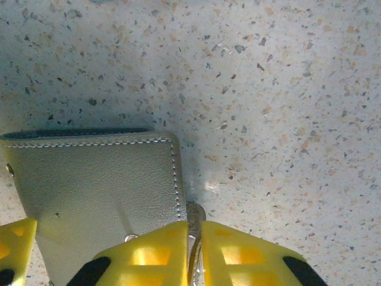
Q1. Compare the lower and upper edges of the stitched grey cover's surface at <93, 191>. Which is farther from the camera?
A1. the lower edge

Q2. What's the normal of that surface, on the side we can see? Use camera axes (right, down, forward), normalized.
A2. (-0.07, 0.32, -0.95)

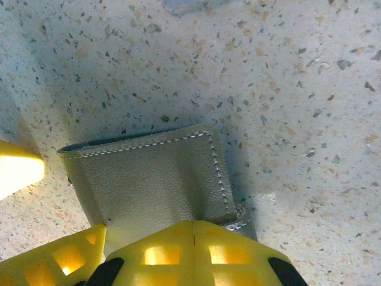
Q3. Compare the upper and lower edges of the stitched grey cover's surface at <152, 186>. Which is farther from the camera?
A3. the lower edge

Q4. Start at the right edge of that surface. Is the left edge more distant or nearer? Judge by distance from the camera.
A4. more distant

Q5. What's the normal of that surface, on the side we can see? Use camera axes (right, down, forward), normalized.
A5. (-0.23, 0.32, -0.92)

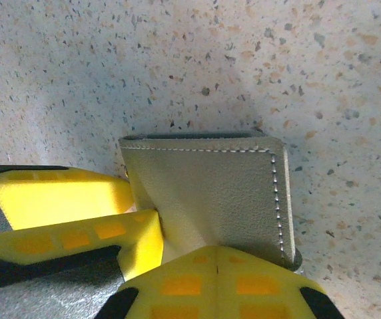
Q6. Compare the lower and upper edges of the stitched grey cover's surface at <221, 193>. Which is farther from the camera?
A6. the lower edge

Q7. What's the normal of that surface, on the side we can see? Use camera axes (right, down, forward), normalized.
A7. (-0.63, 0.30, -0.72)

